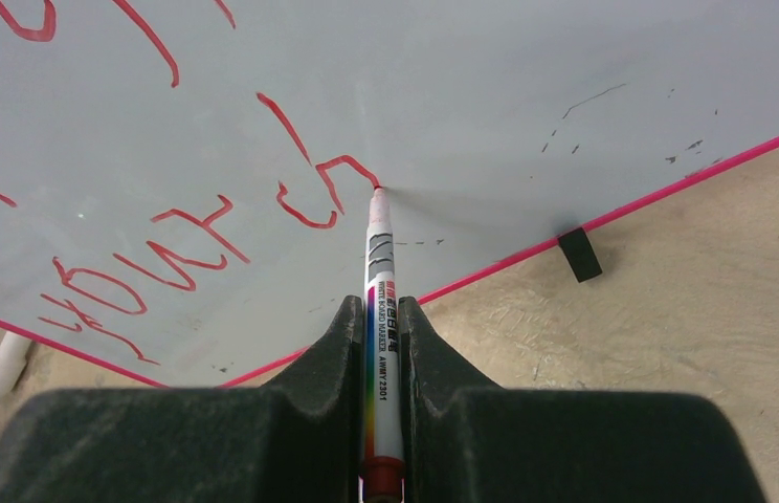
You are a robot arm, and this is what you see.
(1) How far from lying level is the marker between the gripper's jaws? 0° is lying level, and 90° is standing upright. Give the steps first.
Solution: Ends: upper (377, 188); lower (384, 502)
Axis, lower to upper (right, down, forward): x=-0.03, y=-0.51, z=0.86
Up: x=-0.48, y=-0.24, z=-0.85
Result: 36°.
